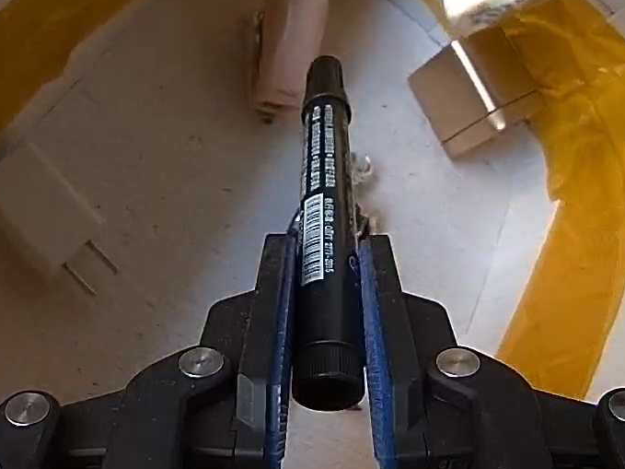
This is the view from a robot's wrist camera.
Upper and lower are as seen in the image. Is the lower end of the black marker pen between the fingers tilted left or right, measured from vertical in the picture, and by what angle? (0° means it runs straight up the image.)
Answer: 0 degrees
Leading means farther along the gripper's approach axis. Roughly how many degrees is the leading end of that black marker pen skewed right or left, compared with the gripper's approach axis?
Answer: 1 degree right
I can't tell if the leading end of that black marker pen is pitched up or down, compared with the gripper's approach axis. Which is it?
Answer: up
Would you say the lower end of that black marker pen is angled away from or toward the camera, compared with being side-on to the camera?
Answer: toward
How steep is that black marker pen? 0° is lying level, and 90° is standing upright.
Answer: 27 degrees
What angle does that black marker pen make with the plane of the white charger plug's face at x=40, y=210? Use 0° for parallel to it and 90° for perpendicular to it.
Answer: 27 degrees
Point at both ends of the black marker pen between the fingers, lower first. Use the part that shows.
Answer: x=329, y=411 and x=326, y=55
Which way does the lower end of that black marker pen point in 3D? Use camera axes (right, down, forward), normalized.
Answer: (-0.02, 0.70, -0.71)
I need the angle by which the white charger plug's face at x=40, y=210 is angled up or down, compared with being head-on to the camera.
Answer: 11 degrees up
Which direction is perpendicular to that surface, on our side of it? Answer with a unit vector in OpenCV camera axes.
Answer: (0.54, -0.17, -0.83)
